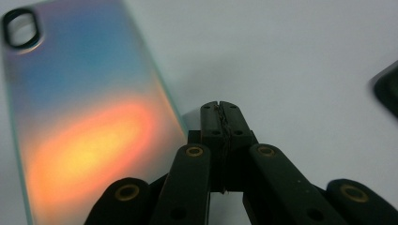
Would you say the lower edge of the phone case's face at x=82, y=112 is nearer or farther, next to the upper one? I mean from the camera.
nearer

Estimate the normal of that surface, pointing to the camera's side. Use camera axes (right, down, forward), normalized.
x=0.07, y=-0.37, z=-0.93

